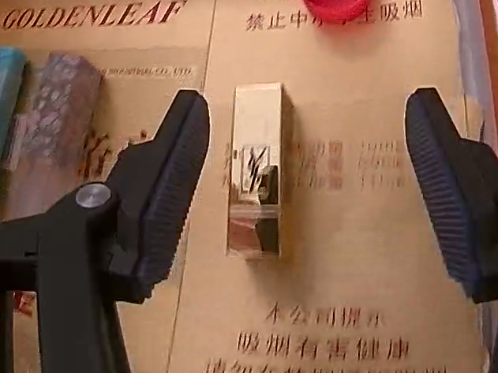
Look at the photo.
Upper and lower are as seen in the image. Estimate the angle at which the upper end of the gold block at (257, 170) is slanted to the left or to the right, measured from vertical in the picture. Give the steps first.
Ends: upper (263, 82); lower (251, 257)
Result: 4° to the right.
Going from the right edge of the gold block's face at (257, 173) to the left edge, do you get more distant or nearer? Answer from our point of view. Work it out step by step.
Normal (right, down, forward): x=-0.28, y=-0.17, z=-0.95
Result: More distant.
